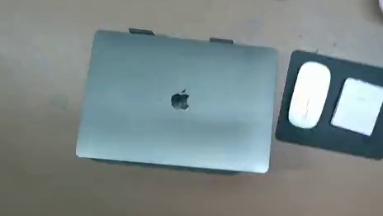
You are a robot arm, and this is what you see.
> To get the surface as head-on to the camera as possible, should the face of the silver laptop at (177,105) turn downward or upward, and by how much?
Turn it down by 16 degrees.
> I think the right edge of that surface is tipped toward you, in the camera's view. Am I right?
Yep.
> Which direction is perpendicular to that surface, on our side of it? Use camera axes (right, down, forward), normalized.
x=-0.17, y=-0.27, z=-0.95
